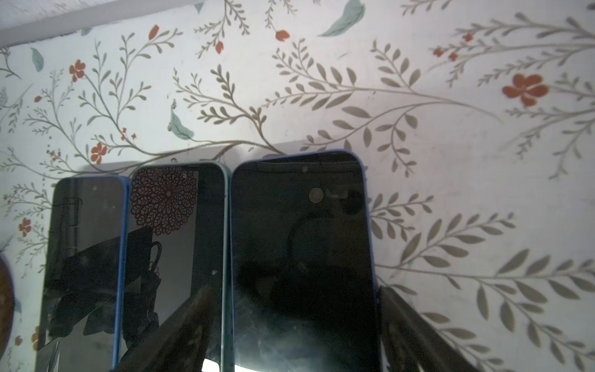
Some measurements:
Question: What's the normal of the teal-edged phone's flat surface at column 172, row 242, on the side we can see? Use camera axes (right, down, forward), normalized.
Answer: (-0.24, -0.08, -0.97)

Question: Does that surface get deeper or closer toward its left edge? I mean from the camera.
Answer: Deeper.

